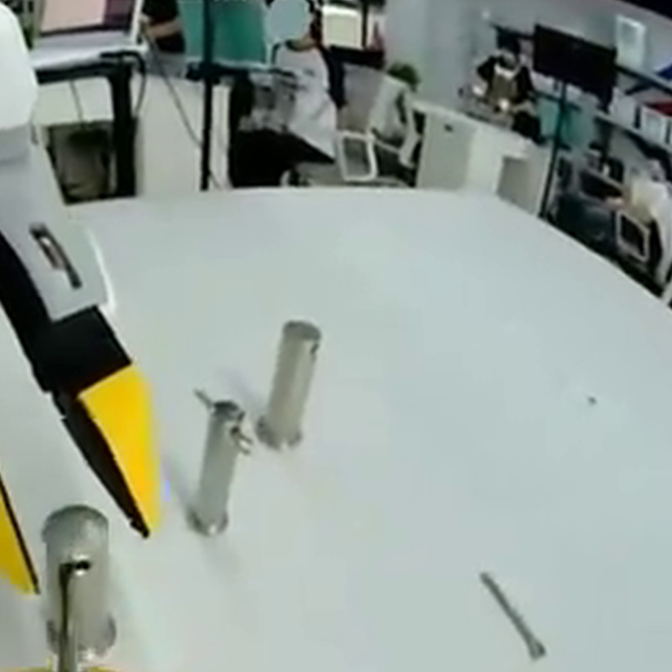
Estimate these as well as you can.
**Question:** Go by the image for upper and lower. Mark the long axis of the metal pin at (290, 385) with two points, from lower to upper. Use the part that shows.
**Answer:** (275, 448) and (304, 321)

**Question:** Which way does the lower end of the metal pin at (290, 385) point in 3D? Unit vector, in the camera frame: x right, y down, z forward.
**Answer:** x=-0.23, y=0.87, z=0.44

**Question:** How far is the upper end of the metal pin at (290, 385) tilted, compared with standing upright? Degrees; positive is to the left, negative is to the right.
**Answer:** 0

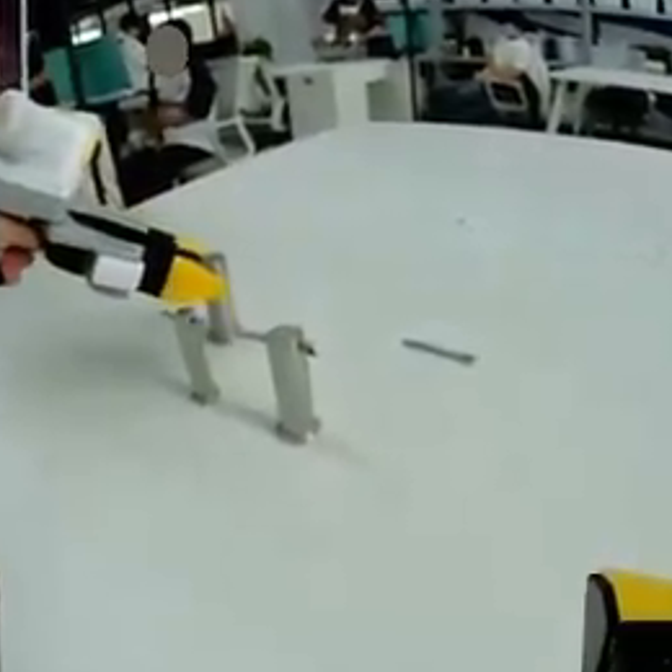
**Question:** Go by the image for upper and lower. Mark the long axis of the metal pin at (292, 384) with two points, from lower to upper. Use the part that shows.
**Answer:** (299, 443) and (285, 325)

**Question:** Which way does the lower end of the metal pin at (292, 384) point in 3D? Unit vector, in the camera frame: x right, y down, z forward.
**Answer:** x=0.06, y=0.86, z=0.51

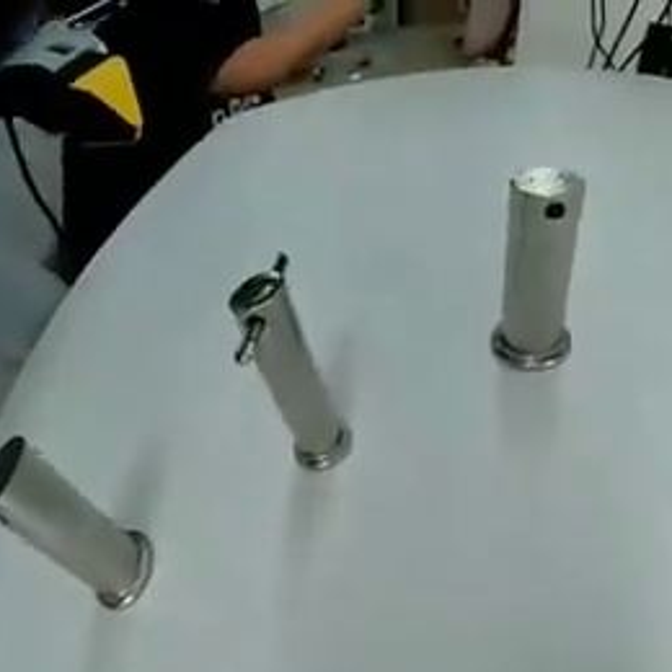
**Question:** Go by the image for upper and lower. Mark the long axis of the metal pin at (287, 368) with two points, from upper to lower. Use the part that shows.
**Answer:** (245, 272) and (336, 463)

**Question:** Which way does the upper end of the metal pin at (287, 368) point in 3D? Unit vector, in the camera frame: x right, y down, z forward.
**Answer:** x=-0.27, y=-0.71, z=-0.65

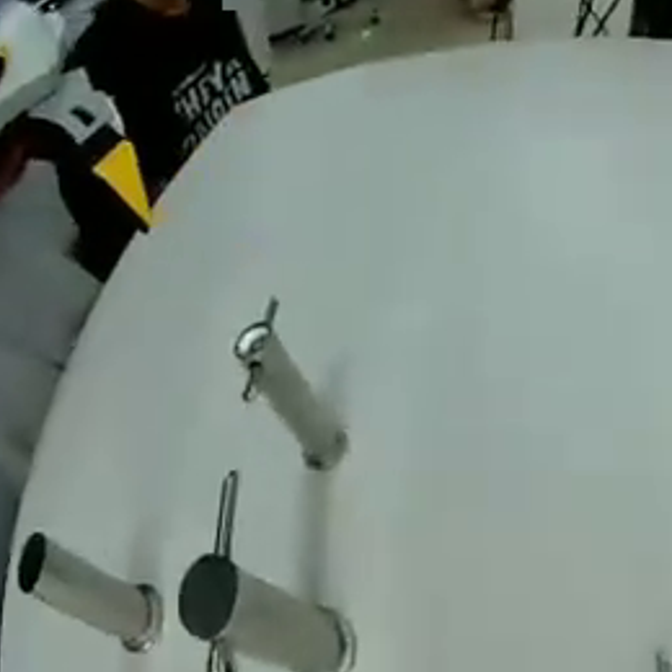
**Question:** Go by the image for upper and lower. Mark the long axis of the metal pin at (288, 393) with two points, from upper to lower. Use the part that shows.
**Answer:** (241, 325) and (338, 459)

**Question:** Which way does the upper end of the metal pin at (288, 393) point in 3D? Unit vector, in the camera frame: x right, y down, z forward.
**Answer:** x=-0.36, y=-0.64, z=-0.67

